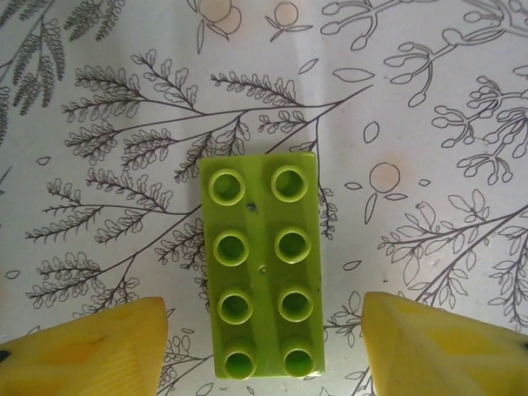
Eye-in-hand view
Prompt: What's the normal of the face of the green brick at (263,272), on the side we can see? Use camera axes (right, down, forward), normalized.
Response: (-0.08, 0.10, -0.99)

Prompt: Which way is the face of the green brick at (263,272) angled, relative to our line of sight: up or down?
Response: Down.

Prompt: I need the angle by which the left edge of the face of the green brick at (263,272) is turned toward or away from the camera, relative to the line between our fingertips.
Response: 5 degrees away.

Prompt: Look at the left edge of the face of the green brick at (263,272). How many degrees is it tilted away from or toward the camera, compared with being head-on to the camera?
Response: 5 degrees away.

